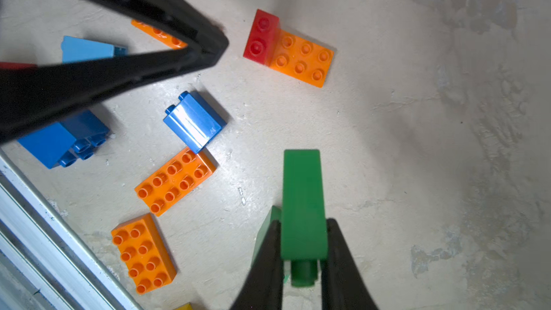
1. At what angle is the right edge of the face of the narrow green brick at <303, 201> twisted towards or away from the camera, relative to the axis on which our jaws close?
1° away from the camera
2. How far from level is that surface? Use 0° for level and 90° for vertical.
48°
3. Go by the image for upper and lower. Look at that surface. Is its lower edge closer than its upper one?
Yep
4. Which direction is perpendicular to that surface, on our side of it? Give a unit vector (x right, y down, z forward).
[-0.07, -0.50, -0.86]
